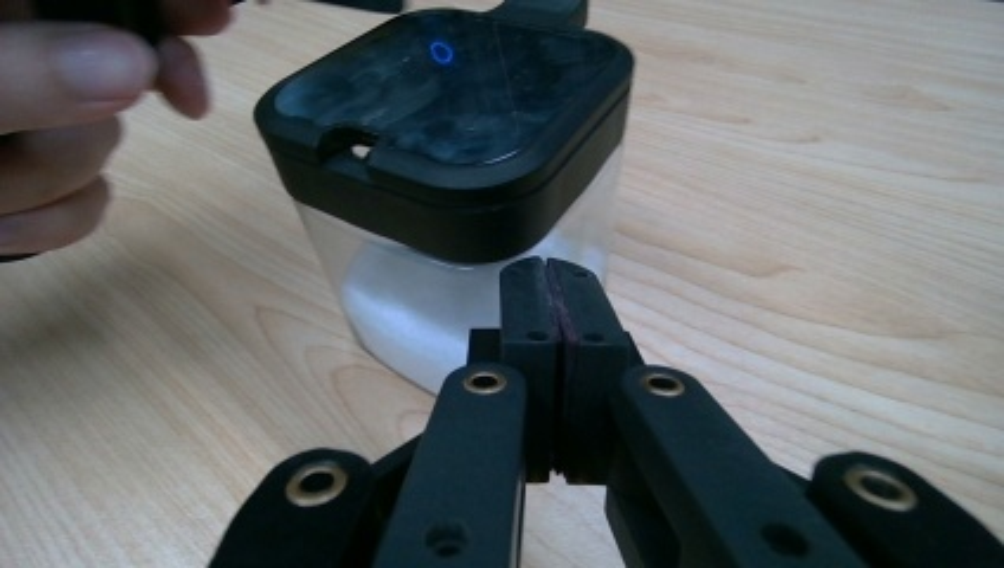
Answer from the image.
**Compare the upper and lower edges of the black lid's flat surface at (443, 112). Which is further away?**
The upper edge.

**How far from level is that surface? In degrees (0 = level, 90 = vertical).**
2°.

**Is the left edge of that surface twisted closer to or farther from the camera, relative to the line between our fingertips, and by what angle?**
2° farther from the camera.

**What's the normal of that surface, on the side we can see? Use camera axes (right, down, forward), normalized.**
[-0.02, -0.68, -0.73]

